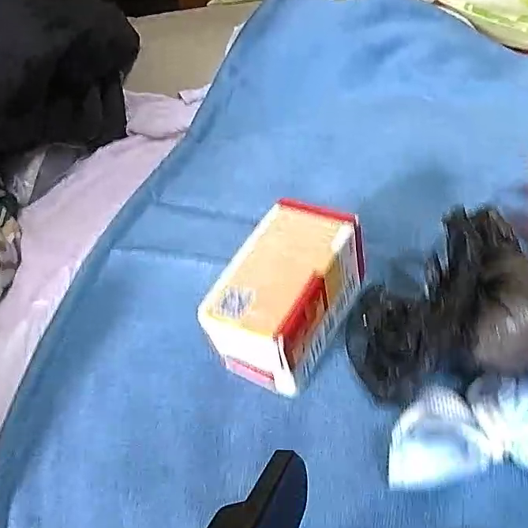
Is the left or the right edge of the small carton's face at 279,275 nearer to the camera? Right.
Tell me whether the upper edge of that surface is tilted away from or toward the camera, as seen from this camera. Away.
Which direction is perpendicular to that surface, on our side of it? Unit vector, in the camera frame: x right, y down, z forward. (-0.20, -0.68, -0.70)
